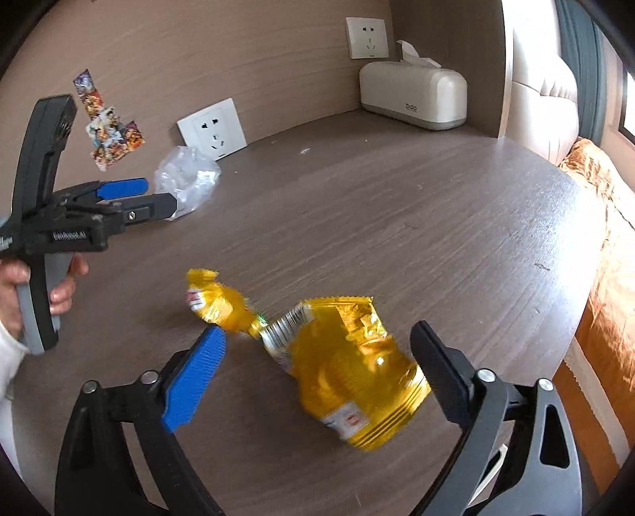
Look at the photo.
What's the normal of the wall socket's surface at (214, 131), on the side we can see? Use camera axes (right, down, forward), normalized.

[0.50, 0.59, -0.63]

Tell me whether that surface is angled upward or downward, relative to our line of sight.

Down

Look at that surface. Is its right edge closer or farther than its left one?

Farther

